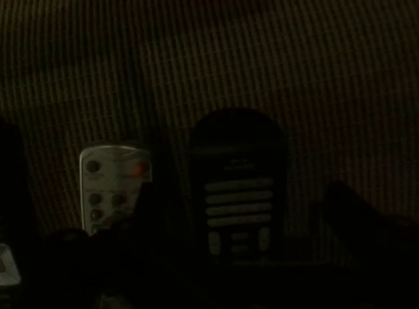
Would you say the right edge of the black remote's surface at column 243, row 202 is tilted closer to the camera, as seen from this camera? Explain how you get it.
Normal (right, down, forward): (0.12, 0.43, -0.90)
Result: No.

